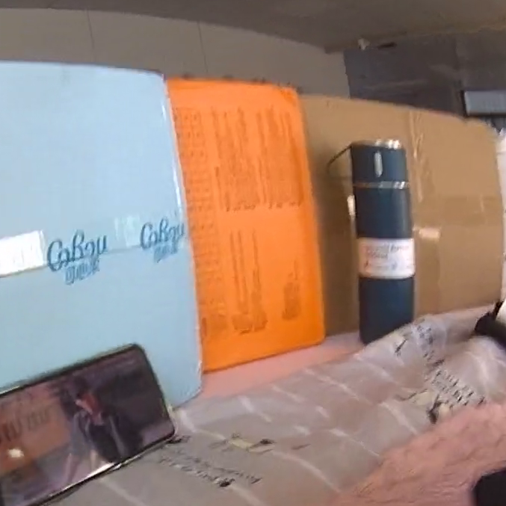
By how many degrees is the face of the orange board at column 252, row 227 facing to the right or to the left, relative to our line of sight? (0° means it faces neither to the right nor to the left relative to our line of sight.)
Right by 36 deg
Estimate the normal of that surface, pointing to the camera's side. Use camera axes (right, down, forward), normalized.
x=0.59, y=0.01, z=-0.81
